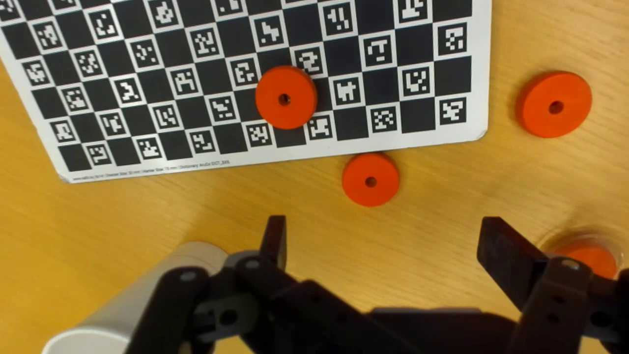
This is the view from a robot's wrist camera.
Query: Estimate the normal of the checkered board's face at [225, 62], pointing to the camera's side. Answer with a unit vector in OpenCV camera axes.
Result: [-0.14, 0.42, -0.90]
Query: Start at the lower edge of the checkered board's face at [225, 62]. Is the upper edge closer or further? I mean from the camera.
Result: Closer.
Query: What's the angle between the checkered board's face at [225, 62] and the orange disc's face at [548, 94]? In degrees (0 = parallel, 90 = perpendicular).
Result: 4°.
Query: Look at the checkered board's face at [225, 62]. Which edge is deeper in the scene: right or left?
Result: Left.
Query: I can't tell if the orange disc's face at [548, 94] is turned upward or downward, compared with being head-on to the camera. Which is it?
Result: Down.
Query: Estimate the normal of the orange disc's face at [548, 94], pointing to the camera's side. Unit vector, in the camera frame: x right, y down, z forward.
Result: [-0.13, 0.35, -0.93]
